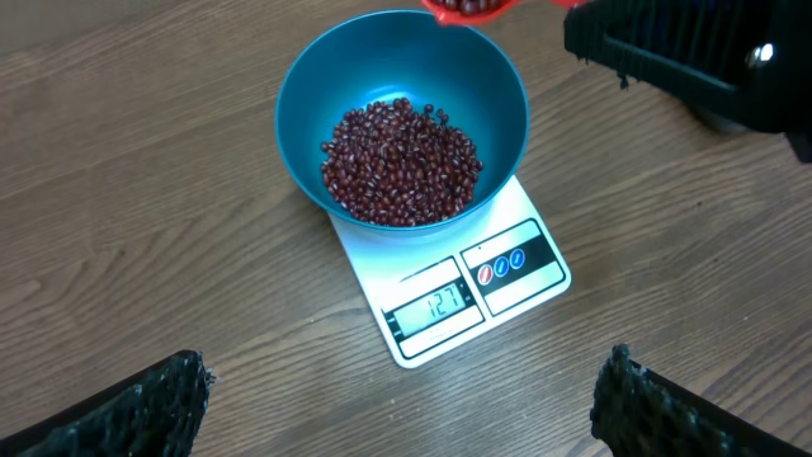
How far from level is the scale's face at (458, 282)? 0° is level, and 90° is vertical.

6°.

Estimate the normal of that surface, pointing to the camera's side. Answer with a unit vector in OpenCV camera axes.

x=0.03, y=-0.23, z=-0.97

